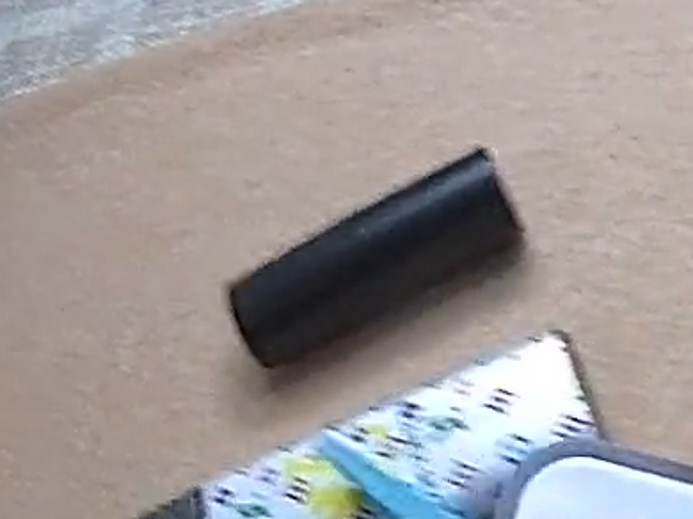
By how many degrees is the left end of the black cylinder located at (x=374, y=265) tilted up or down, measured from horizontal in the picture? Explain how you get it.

Ends: left (x=243, y=345); right (x=509, y=190)
Result: down by 30°

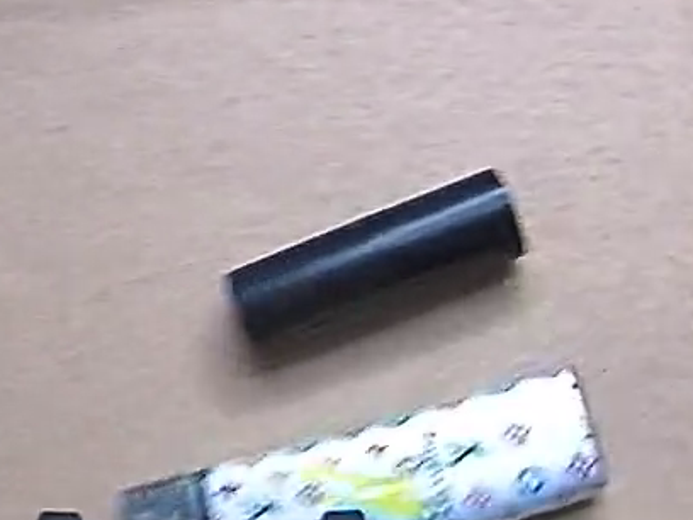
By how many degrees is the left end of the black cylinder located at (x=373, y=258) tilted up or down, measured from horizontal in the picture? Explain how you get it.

Ends: left (x=230, y=316); right (x=516, y=200)
Result: down by 22°

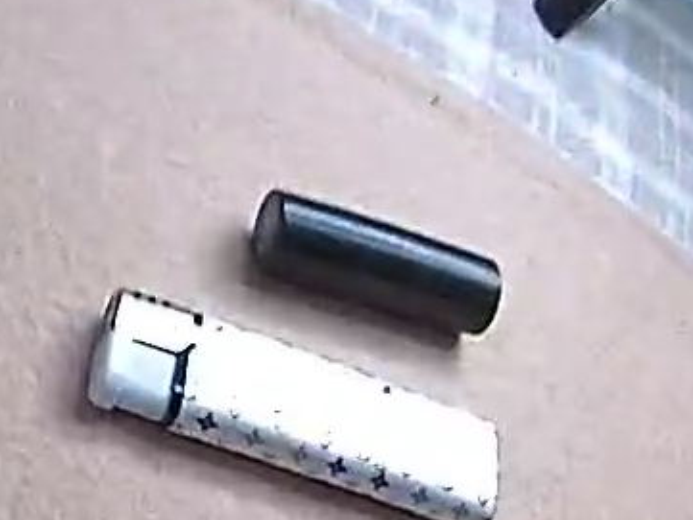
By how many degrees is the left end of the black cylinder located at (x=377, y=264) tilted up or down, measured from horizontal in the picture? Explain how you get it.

Ends: left (x=253, y=228); right (x=499, y=305)
Result: up by 17°

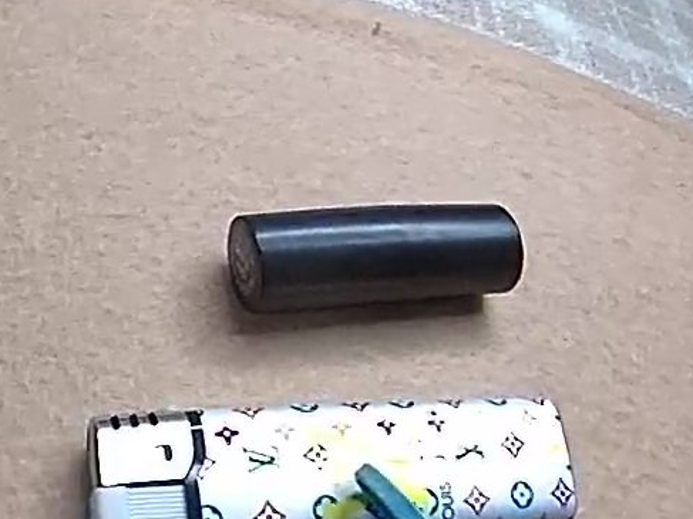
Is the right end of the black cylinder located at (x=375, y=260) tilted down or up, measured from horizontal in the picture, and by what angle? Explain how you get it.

Ends: right (x=525, y=253); left (x=226, y=274)
Result: up by 4°

